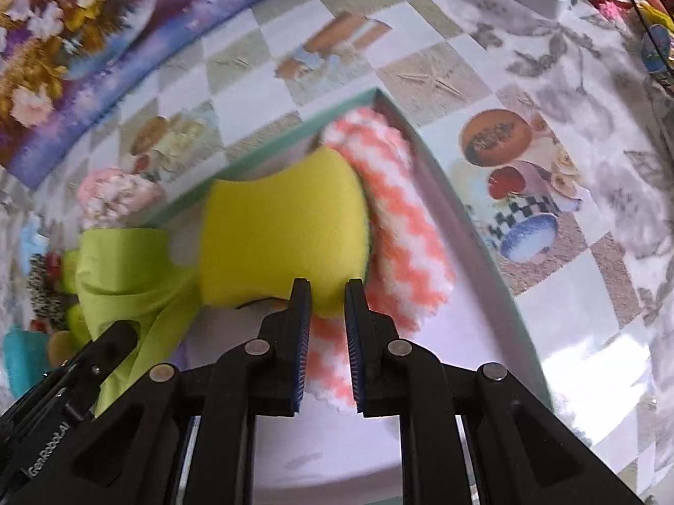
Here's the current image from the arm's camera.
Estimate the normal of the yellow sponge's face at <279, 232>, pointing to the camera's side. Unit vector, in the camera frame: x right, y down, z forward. (-0.42, -0.09, -0.90)
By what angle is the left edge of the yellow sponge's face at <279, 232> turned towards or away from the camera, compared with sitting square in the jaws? 28° away.
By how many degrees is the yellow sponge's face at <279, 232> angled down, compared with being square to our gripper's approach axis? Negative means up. -29
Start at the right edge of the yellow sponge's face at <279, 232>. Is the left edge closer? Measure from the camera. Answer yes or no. No.
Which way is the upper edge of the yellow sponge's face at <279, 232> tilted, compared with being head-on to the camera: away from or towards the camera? Away.
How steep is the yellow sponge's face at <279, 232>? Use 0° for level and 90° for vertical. 11°.
